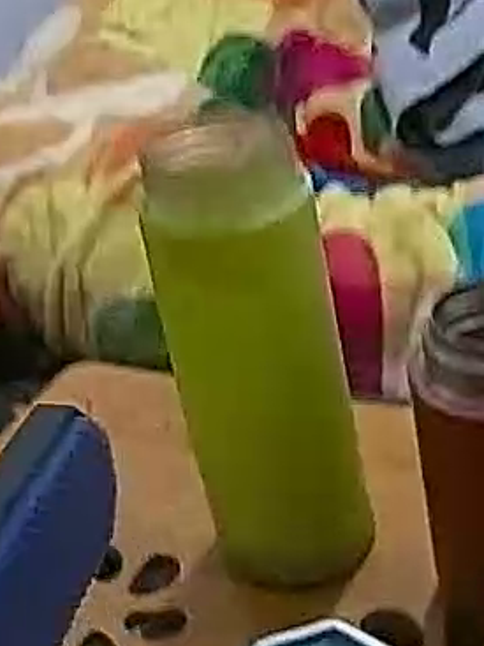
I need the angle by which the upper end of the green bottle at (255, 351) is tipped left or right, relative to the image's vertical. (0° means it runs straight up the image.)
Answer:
left by 11 degrees
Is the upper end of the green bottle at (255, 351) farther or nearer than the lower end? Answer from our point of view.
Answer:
nearer
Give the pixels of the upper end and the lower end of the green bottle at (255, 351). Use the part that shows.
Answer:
(214, 112) and (305, 587)
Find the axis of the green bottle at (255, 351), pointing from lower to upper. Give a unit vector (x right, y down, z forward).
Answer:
[-0.16, -0.86, -0.48]
